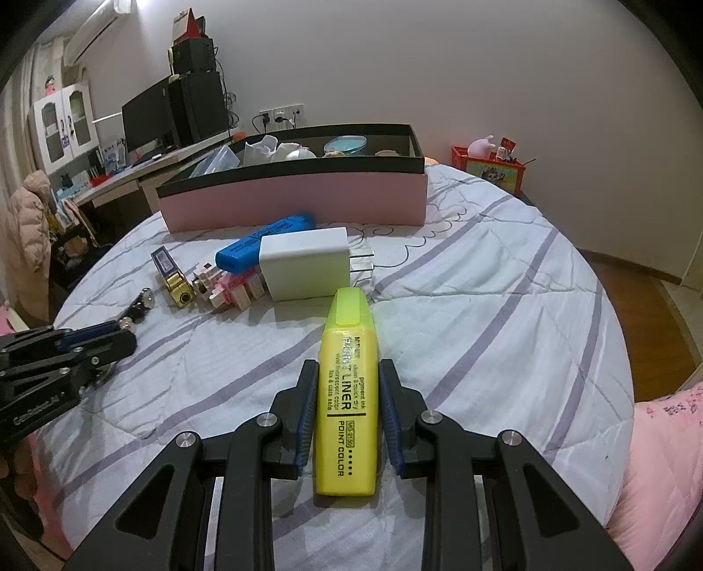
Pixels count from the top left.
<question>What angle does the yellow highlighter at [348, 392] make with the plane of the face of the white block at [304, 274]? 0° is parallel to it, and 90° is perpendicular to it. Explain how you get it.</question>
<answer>Ends: lower [347, 496]; upper [349, 287]
Axis, upper to lower (right, down, forward): (0.00, 0.69, -0.72)
Other normal: (0.11, 0.66, -0.74)
Result: 83°</answer>
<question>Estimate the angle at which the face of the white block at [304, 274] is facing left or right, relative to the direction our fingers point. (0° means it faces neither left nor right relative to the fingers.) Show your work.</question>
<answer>Normal (right, down, forward): (0.11, 0.66, -0.74)
Fingers: (-0.02, -0.20, 0.98)
Result: 6° right</answer>
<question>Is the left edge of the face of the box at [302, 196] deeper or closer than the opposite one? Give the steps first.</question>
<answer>Normal (right, down, forward): (-0.16, 0.62, -0.77)
Result: Deeper</answer>
